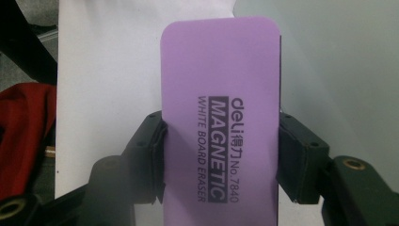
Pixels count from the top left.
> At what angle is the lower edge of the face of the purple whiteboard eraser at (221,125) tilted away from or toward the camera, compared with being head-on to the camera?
Away by 6 degrees.
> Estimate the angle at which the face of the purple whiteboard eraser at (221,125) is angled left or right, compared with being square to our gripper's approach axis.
Left by 10 degrees.
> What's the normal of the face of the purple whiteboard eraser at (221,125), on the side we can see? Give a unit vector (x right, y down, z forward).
x=-0.16, y=0.04, z=-0.99
